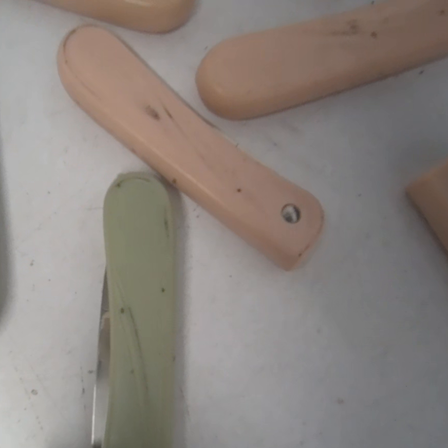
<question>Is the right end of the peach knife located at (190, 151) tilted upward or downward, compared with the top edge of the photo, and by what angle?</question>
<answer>38 degrees down</answer>
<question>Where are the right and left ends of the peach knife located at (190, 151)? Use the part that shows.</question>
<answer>(313, 248) and (59, 47)</answer>
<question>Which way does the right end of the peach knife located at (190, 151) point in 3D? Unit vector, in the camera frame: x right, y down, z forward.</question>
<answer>x=0.79, y=0.61, z=0.00</answer>
